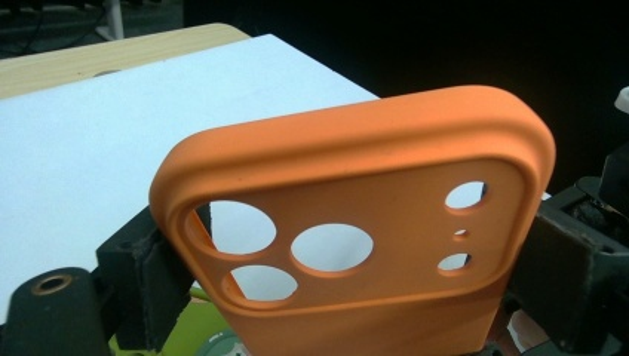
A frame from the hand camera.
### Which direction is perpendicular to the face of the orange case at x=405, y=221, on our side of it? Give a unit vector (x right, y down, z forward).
x=0.01, y=0.62, z=-0.79

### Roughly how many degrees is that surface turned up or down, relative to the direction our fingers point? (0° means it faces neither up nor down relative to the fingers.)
down by 21 degrees

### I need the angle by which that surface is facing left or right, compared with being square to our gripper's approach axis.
right by 1 degree

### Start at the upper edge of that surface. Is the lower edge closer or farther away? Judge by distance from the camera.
farther away

